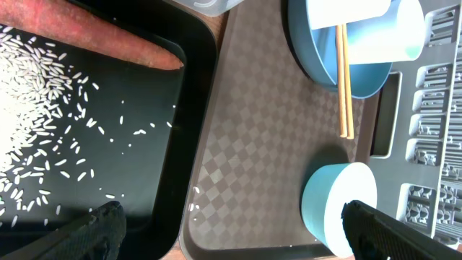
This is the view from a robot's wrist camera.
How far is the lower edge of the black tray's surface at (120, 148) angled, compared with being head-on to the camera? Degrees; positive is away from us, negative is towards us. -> 6
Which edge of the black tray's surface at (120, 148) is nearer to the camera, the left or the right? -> The left edge.
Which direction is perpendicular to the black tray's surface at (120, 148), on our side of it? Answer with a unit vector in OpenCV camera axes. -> (0.55, 0.04, -0.84)
